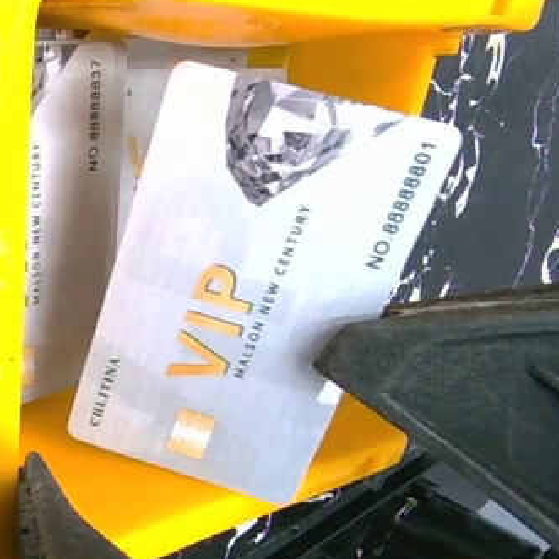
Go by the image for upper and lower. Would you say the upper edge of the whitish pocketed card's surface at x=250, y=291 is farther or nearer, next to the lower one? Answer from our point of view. Nearer
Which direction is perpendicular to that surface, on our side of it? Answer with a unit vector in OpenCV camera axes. [0.08, 0.25, -0.97]
